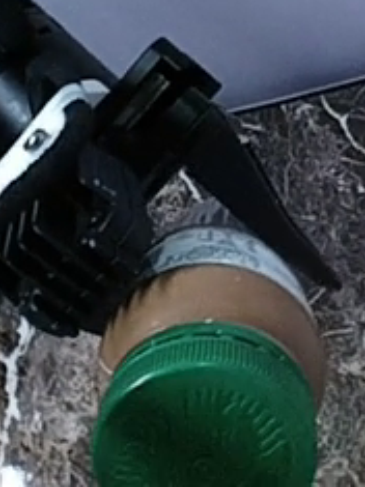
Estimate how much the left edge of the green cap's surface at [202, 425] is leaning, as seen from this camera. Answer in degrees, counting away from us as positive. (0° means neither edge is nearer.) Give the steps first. Normal (right, down, forward): (-0.09, 0.27, -0.96)
Result: 4
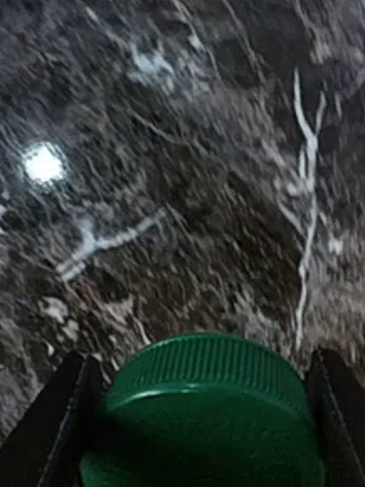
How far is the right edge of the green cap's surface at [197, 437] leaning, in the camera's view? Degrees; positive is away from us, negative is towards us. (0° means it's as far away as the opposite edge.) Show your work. Normal (right, down, forward): (-0.09, 0.38, -0.92)
Result: -5
